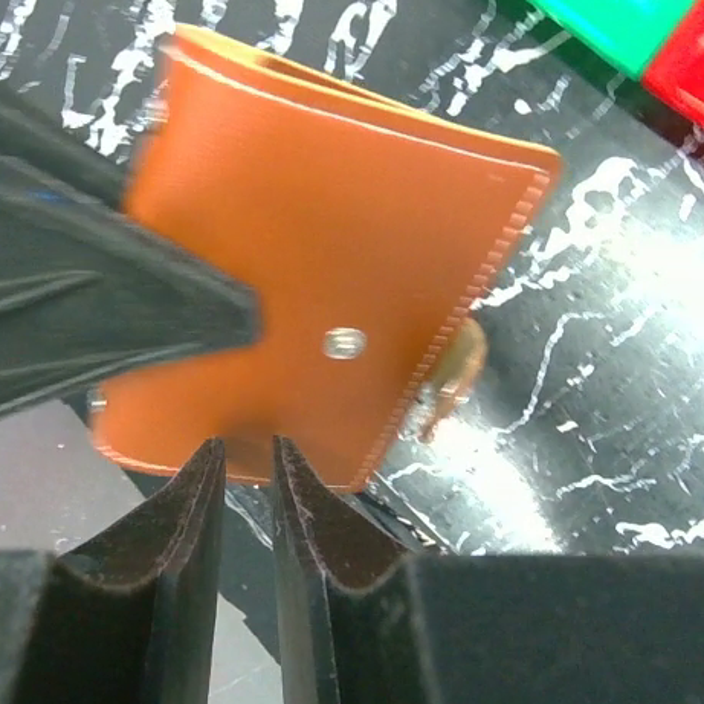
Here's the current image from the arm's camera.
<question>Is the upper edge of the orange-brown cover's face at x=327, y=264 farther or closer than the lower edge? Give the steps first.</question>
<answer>Normal (right, down, forward): [0.19, 0.64, -0.74]
Result: closer</answer>
